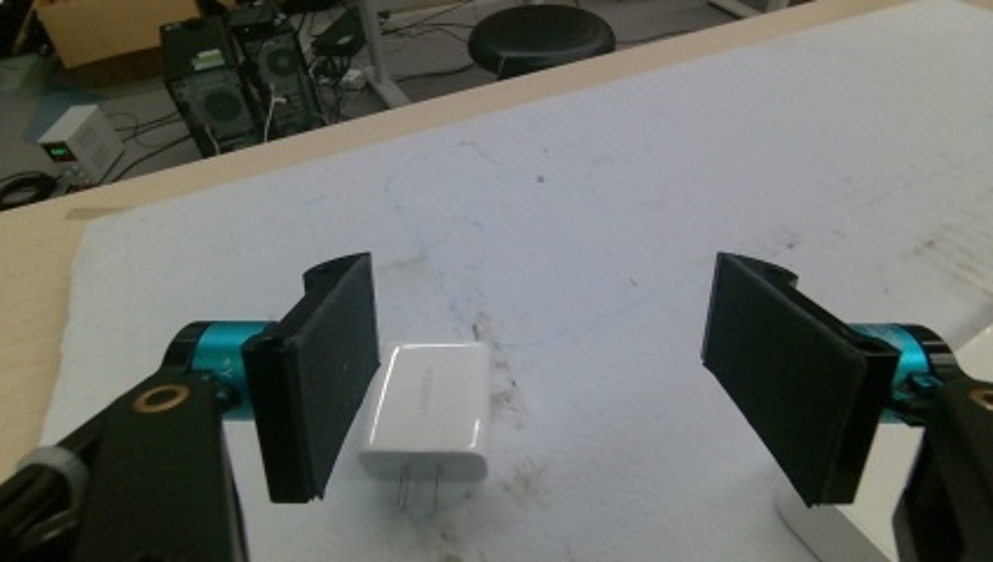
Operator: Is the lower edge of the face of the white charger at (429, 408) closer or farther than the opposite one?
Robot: Closer.
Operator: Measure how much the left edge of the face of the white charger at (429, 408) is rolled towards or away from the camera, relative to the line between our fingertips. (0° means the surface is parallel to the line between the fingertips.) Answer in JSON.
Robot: {"direction": "towards", "degrees": 2}
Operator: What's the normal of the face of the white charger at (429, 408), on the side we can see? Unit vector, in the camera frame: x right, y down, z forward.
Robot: x=0.03, y=-0.70, z=-0.71
